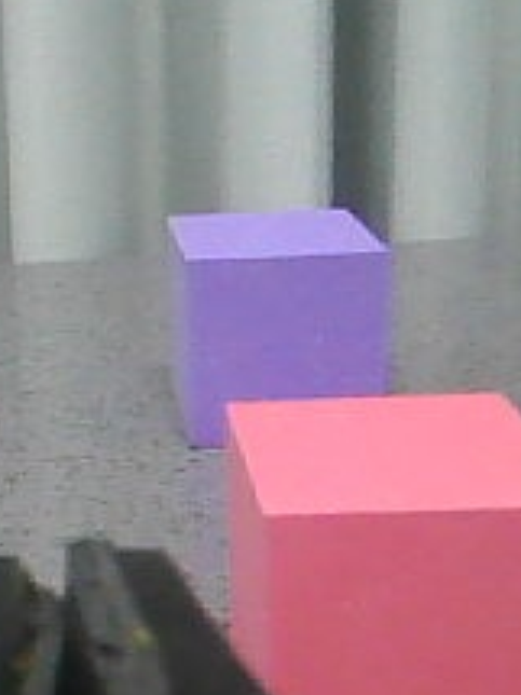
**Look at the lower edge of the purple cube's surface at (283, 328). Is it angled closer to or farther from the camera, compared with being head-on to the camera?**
Farther

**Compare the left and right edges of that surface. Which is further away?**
Right

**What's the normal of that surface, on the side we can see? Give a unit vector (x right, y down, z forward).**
(0.17, 0.31, -0.94)

